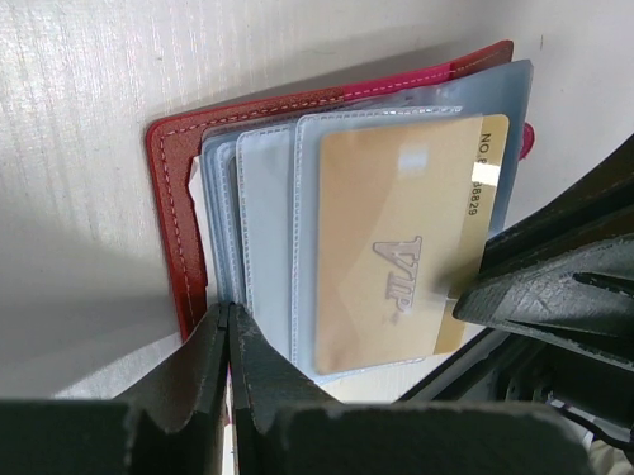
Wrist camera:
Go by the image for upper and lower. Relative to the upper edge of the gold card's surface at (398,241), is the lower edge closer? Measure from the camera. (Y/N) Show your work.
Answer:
Normal (right, down, forward): x=0.35, y=0.44, z=-0.83
Result: N
